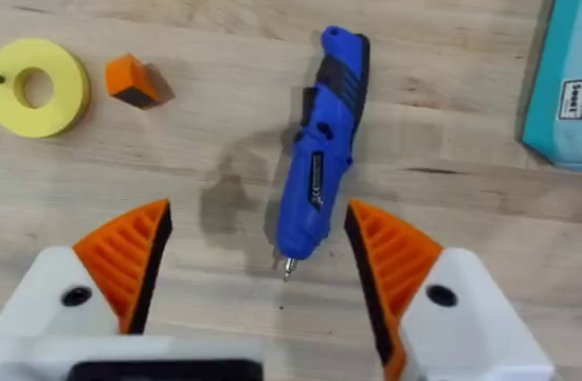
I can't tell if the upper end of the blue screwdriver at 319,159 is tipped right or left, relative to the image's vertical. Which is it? Right.
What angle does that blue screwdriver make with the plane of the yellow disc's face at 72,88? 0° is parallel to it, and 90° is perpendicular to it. 3 degrees.
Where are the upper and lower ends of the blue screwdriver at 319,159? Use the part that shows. 356,30 and 285,280
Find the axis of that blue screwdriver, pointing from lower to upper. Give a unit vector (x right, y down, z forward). [0.27, -0.96, -0.01]
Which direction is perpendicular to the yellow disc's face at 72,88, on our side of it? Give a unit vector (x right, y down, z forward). [0.11, 0.10, -0.99]
